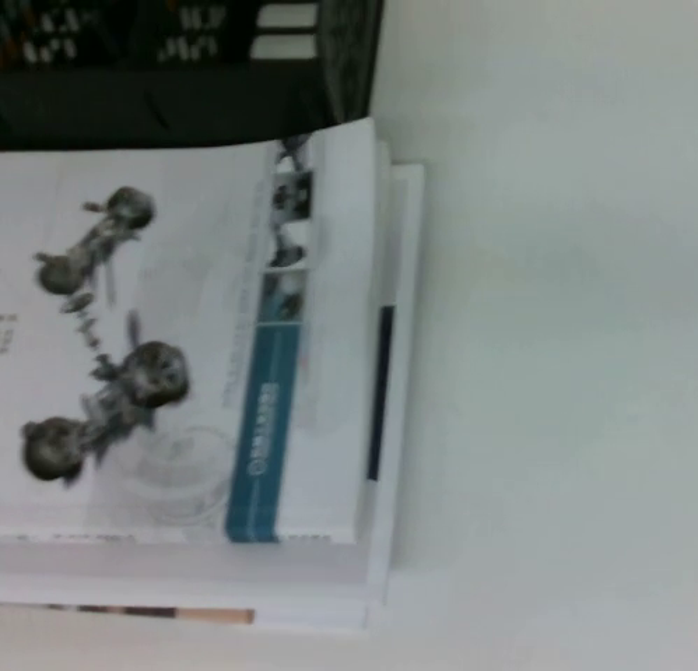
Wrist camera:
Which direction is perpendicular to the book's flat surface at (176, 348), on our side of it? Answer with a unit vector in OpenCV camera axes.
(-0.15, -0.42, -0.89)

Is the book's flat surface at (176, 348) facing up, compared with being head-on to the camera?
Yes

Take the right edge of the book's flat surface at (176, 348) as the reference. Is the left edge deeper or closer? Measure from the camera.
Deeper

